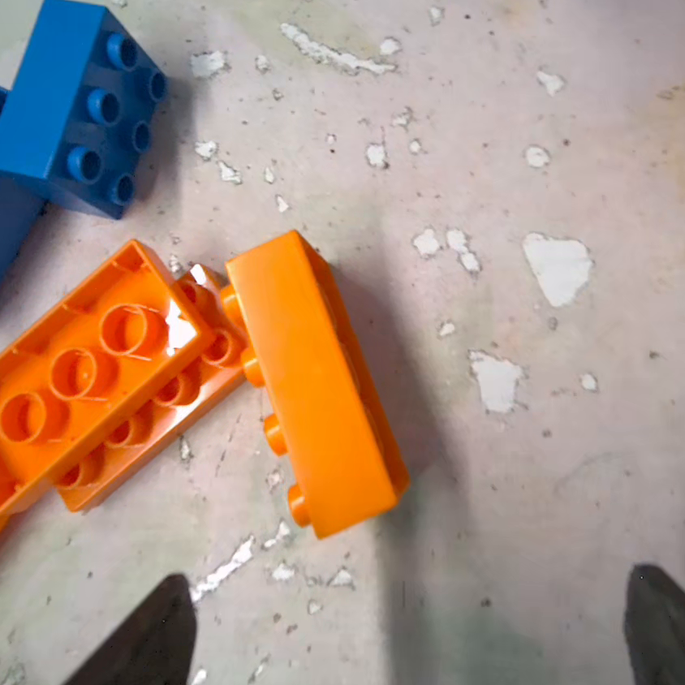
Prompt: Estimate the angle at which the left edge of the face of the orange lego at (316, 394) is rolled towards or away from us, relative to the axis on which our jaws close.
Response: 6 degrees away

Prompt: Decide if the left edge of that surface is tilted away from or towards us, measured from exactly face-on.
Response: Away

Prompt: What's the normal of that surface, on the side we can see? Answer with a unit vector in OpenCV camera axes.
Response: x=-0.21, y=-0.10, z=-0.97

